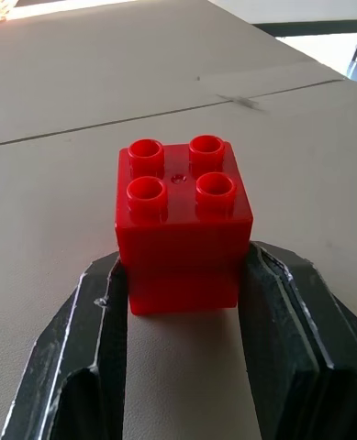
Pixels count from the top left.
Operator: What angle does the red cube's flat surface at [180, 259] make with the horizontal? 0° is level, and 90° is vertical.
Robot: 86°
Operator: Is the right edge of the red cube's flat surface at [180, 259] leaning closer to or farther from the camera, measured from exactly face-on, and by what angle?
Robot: 8° farther
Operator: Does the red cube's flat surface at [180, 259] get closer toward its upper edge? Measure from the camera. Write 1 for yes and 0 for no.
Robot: 1
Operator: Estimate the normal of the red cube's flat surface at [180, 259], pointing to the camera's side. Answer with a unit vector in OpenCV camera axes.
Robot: [0.09, 0.66, -0.74]
